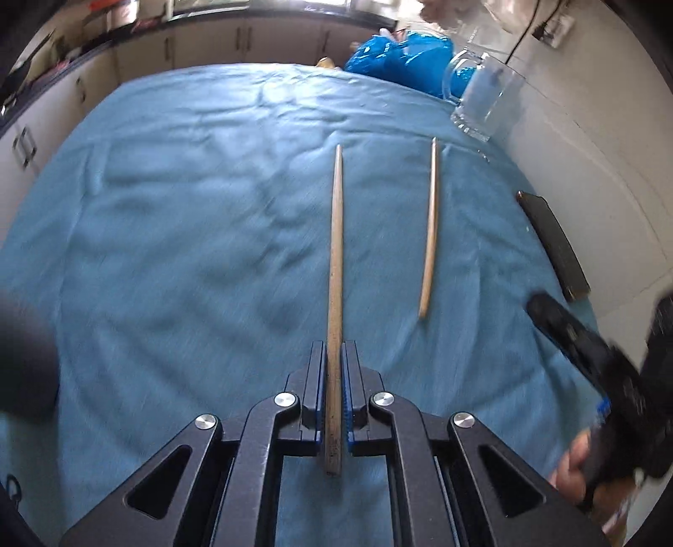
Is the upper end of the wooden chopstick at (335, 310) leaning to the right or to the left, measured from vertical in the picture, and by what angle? To the right by 1°.
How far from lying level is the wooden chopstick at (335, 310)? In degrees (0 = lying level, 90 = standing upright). 2°.
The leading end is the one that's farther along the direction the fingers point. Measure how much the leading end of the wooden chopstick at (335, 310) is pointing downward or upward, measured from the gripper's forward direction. Upward by 45°.
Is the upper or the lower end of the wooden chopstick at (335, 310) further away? The upper end.
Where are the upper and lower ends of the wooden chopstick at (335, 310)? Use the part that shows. (337, 144) and (332, 475)
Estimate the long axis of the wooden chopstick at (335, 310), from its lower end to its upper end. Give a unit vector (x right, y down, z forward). (0.01, -0.85, 0.52)
